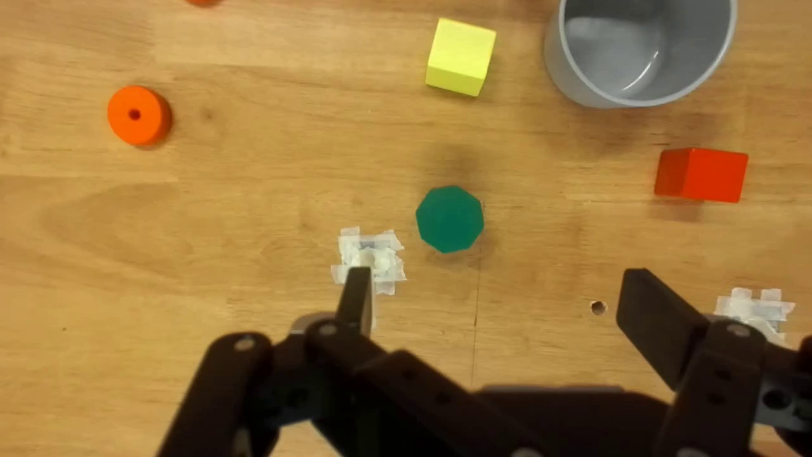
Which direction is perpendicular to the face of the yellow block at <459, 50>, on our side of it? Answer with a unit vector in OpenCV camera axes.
x=-0.06, y=0.09, z=-0.99
